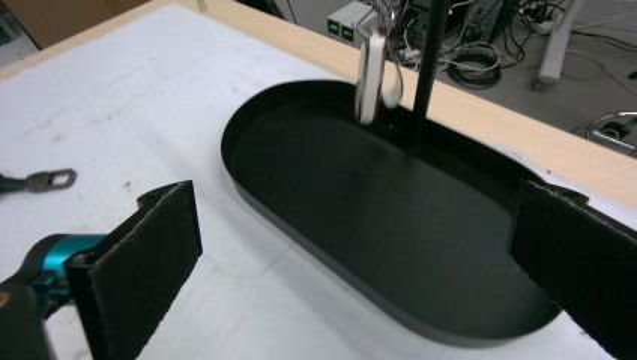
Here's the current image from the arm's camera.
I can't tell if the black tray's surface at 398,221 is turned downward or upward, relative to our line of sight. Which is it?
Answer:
up
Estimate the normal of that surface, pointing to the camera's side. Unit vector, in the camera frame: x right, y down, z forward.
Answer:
x=-0.08, y=-0.60, z=-0.80
